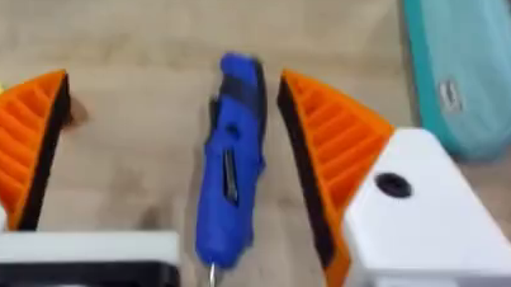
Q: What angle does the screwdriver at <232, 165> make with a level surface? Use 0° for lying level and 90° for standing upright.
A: 2 degrees.
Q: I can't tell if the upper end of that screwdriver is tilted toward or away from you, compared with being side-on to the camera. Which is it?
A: Away from me.
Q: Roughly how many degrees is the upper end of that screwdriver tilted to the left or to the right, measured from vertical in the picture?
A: To the right by 8 degrees.
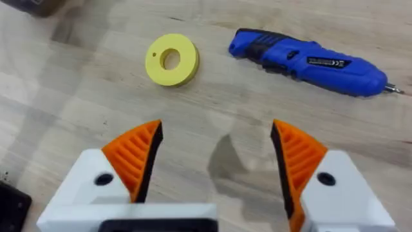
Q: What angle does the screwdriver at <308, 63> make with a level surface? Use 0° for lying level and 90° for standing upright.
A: 3 degrees.
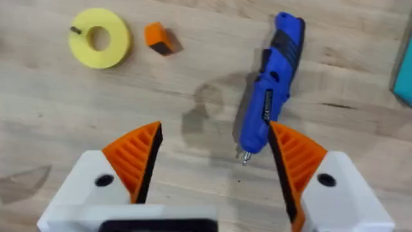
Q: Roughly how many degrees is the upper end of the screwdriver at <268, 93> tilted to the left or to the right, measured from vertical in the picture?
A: To the right by 20 degrees.
